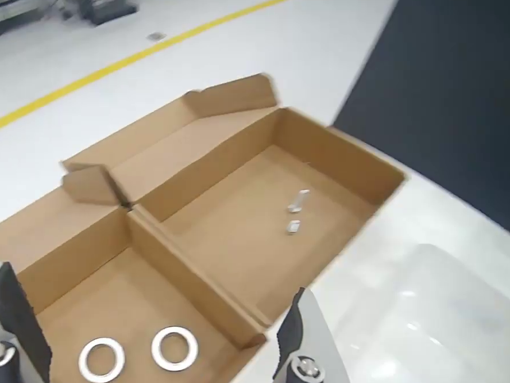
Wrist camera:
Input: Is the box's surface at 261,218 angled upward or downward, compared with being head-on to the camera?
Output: upward
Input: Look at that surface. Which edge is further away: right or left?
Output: the right edge
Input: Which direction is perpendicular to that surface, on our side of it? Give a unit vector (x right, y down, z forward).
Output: (0.23, -0.70, -0.68)
